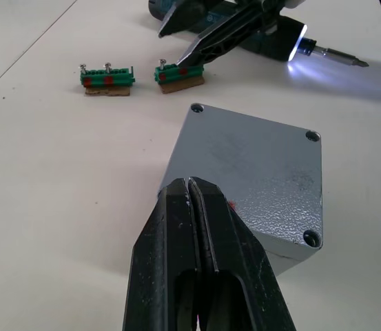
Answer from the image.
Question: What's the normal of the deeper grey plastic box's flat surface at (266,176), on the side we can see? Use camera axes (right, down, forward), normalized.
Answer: (0.11, -0.58, -0.80)

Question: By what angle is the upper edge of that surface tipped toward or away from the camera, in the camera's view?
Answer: 36° away

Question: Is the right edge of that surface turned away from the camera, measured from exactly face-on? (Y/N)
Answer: Y

